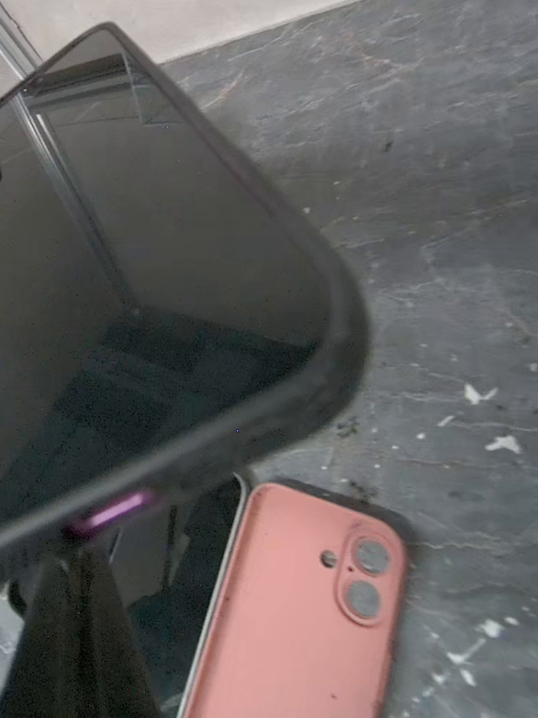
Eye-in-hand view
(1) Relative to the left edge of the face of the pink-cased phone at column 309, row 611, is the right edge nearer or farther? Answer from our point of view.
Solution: Nearer
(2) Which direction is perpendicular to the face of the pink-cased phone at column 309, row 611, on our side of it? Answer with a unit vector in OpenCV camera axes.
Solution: [-0.35, -0.43, -0.83]
